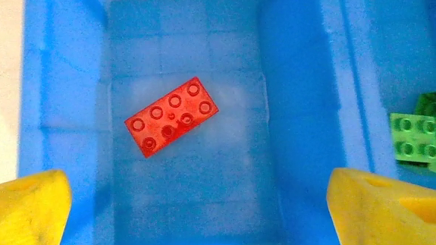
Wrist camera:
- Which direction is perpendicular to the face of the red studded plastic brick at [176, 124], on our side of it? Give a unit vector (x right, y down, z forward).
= x=0.13, y=0.01, z=-0.99
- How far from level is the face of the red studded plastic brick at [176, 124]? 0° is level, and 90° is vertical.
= 4 degrees
